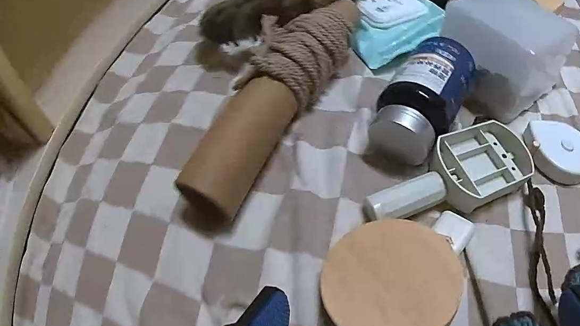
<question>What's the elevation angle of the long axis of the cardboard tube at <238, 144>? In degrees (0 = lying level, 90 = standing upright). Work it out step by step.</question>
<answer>Ends: upper <278, 80>; lower <204, 212>
Axis, lower to upper (right, down, forward): [0.40, -0.82, 0.42]
Up: [-0.22, -0.56, -0.80]
Result: 2°</answer>
